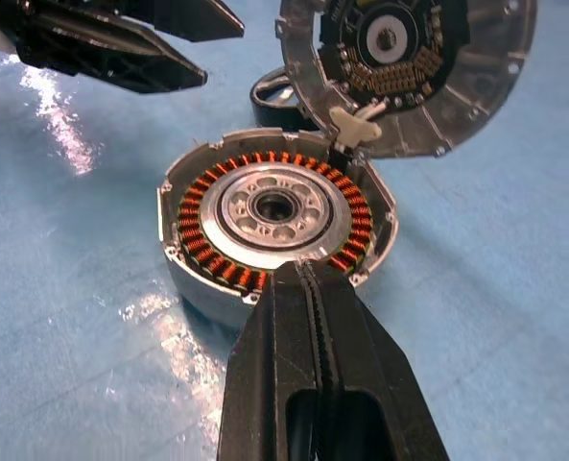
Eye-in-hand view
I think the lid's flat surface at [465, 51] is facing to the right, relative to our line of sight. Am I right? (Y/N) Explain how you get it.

Normal (right, down, forward): x=-0.64, y=0.40, z=-0.66
Result: N

